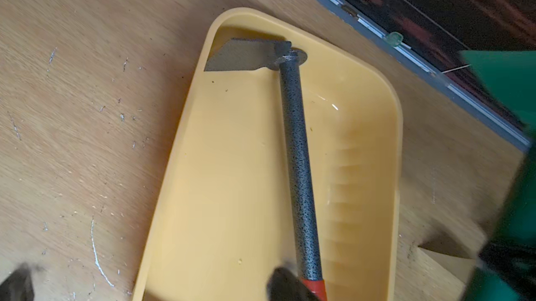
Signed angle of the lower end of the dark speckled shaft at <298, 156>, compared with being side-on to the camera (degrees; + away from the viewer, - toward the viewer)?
-8
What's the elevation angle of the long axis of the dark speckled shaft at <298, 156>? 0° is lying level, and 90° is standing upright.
1 degree
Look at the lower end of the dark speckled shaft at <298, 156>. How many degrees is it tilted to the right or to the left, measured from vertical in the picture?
right by 6 degrees
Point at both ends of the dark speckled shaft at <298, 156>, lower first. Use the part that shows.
<311, 280> and <286, 45>
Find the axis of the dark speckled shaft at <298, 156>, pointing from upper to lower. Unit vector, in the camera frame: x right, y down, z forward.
x=0.06, y=0.99, z=-0.15
